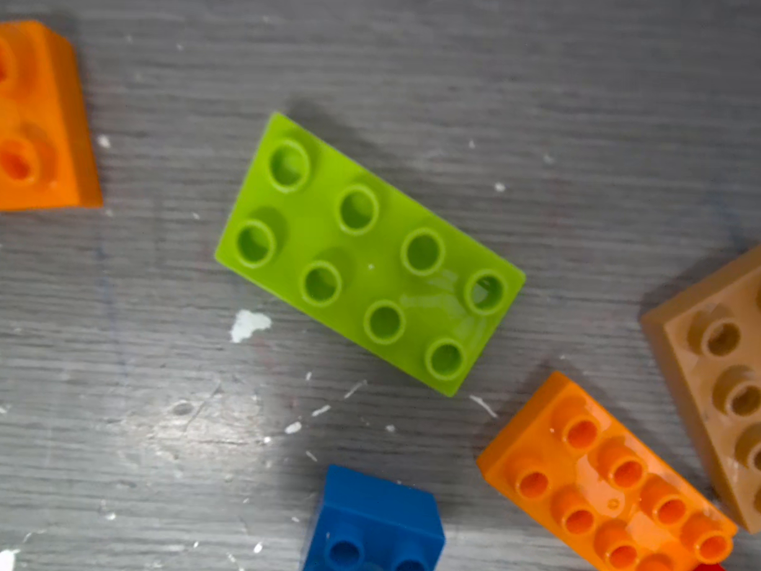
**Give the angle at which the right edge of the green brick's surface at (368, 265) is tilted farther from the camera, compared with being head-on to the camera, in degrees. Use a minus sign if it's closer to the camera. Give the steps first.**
Normal (right, down, forward): (0.00, 0.09, -1.00)
Result: -2

